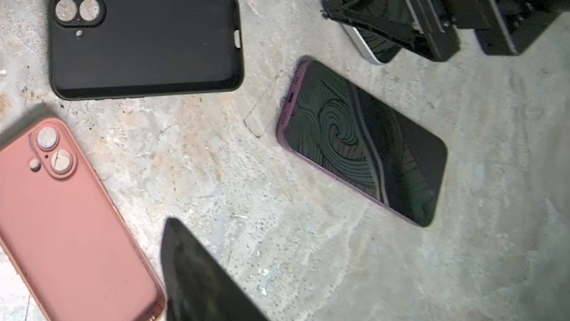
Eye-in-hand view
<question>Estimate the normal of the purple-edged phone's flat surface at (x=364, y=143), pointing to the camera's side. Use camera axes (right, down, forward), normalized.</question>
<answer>x=0.68, y=0.13, z=-0.72</answer>
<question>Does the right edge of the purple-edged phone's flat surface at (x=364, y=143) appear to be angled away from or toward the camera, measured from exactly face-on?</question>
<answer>Away from the camera</answer>
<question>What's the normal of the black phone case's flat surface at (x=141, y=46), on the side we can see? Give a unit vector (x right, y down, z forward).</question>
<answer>x=0.68, y=0.14, z=-0.72</answer>
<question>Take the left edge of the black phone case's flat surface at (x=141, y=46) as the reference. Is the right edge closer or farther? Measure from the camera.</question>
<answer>Farther</answer>
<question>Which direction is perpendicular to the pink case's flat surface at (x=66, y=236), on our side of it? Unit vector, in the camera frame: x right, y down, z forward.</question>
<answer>x=0.69, y=0.16, z=-0.71</answer>
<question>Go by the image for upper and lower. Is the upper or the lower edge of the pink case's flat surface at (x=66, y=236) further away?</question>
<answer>The lower edge</answer>
